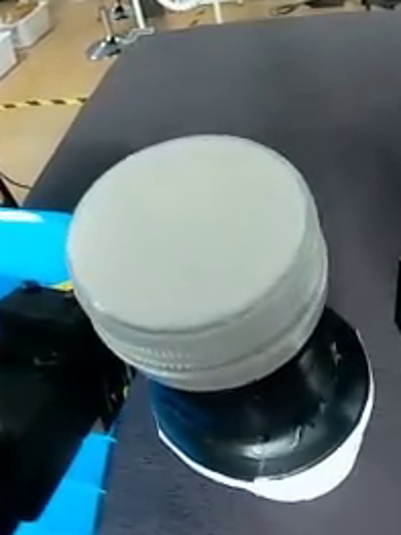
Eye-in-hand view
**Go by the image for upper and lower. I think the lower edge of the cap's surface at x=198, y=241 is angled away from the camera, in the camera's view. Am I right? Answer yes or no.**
no

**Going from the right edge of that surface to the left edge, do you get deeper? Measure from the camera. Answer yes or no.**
yes

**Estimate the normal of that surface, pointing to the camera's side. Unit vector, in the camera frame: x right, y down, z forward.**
(-0.23, -0.46, -0.86)

